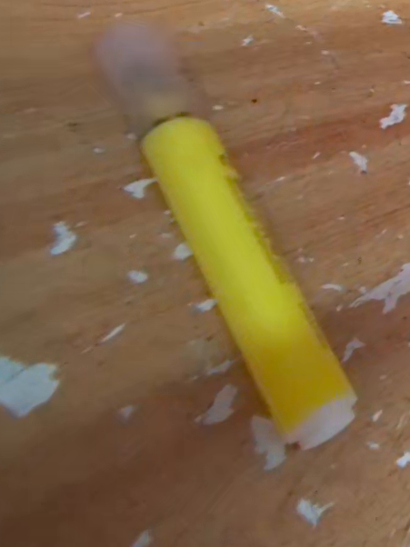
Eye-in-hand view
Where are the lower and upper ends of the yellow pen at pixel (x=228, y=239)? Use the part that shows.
(x=328, y=439) and (x=119, y=23)
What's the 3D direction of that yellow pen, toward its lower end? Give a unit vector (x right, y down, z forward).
(0.37, 0.83, -0.41)
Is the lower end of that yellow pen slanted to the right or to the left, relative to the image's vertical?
Right
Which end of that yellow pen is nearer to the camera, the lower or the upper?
Lower
